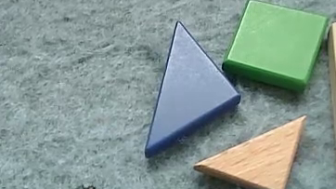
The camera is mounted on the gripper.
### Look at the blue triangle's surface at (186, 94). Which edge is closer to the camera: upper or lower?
lower

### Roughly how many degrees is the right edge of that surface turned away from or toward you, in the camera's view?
toward by 1°

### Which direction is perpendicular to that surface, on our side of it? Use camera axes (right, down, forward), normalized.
(-0.06, -0.45, -0.89)

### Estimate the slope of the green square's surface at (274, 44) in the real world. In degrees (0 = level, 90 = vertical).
1°

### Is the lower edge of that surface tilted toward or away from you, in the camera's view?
toward

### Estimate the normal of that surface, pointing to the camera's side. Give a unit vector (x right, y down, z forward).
(-0.06, -0.45, -0.89)

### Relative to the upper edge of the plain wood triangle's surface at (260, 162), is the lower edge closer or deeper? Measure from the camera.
closer

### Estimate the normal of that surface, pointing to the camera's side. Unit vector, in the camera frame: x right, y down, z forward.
(-0.06, -0.45, -0.89)

